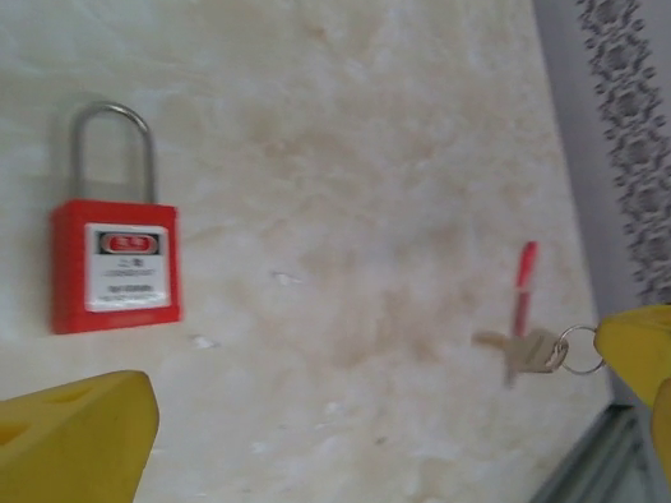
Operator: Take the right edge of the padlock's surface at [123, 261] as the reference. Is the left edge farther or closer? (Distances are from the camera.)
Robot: closer
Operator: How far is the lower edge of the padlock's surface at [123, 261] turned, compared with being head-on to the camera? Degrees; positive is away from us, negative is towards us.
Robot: -7
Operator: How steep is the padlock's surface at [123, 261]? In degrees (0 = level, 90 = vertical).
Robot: 0°
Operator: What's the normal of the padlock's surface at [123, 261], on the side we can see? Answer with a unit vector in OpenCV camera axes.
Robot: [0.68, -0.13, -0.72]
